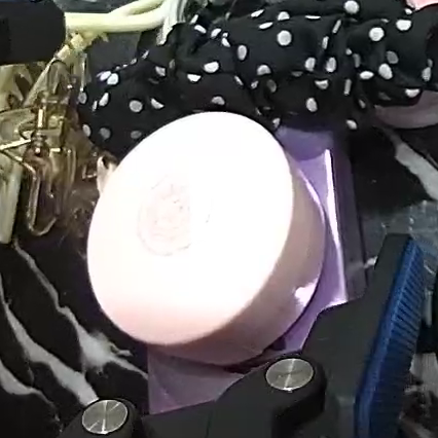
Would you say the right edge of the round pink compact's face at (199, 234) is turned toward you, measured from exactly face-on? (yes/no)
Yes

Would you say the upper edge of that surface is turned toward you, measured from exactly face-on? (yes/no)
No

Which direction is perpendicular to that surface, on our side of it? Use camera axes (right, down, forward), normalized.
x=-0.51, y=-0.41, z=-0.76

